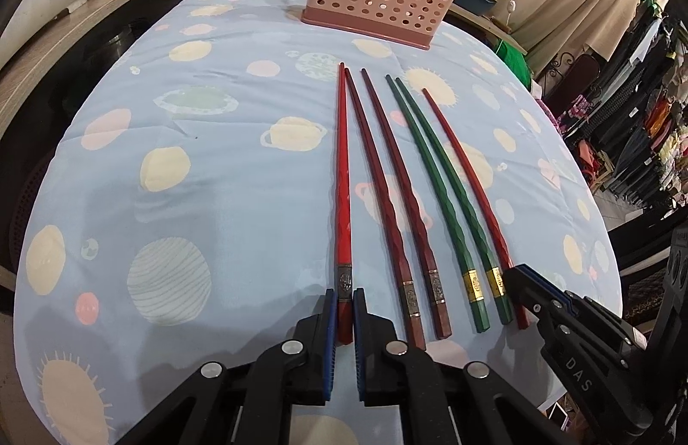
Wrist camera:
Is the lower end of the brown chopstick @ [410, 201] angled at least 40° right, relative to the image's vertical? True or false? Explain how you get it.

Ends: lower [444, 338]; upper [362, 69]
Result: false

